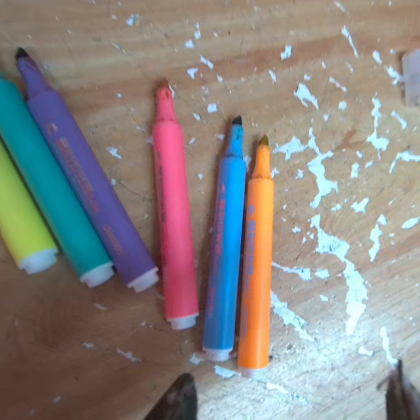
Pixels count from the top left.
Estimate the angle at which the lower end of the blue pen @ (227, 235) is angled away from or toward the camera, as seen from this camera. toward by 8 degrees
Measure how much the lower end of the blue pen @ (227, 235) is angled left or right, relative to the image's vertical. left by 5 degrees
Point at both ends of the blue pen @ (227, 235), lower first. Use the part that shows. (216, 361) and (237, 116)
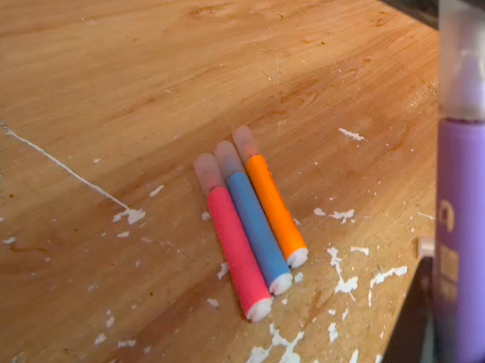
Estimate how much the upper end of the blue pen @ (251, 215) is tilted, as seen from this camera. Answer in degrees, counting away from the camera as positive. 34
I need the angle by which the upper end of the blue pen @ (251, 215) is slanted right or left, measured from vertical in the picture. left by 23 degrees
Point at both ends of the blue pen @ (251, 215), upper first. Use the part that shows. (221, 141) and (283, 292)
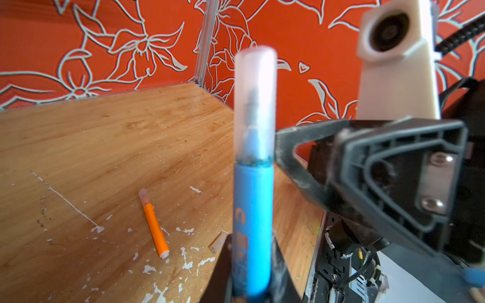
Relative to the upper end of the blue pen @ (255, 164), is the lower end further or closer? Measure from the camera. further
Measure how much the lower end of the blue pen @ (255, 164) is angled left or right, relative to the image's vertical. right by 2 degrees
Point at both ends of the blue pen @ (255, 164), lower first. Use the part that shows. (259, 300) and (251, 47)
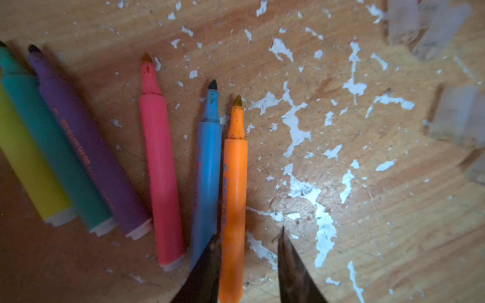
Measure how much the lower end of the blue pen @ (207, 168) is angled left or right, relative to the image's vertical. left by 4 degrees
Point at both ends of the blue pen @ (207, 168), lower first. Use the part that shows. (201, 269) and (213, 79)
